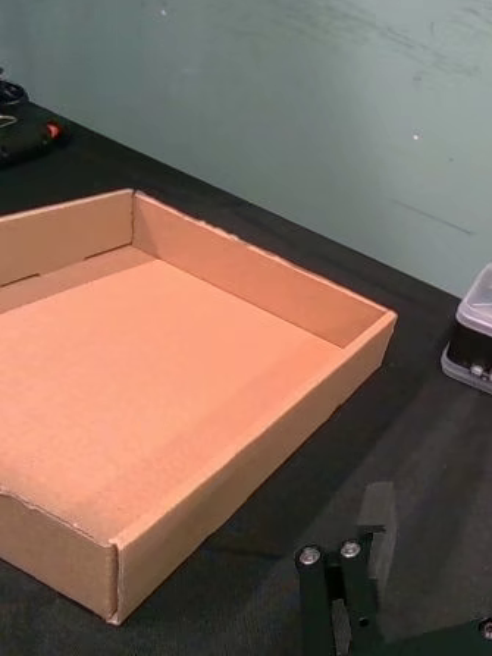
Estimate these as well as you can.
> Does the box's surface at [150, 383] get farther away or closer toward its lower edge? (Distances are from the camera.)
closer
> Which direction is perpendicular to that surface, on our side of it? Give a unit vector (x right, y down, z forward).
x=0.12, y=-0.82, z=-0.57
